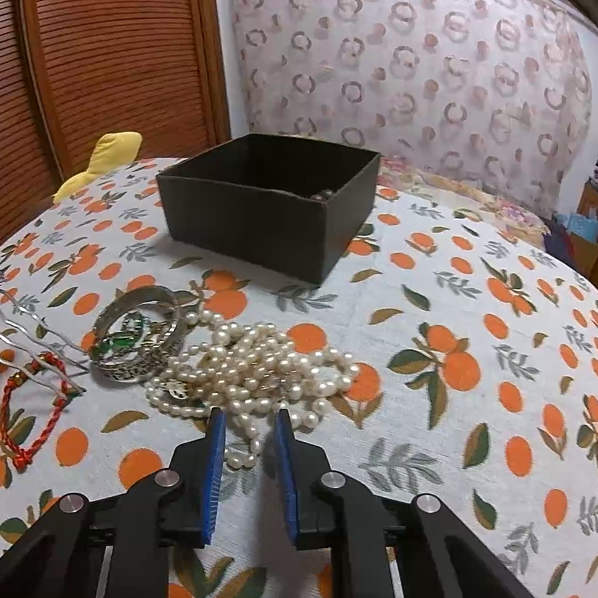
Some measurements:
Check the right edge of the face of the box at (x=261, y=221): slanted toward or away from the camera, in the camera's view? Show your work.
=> Normal (right, down, forward): x=-0.45, y=0.62, z=-0.65
Result: toward
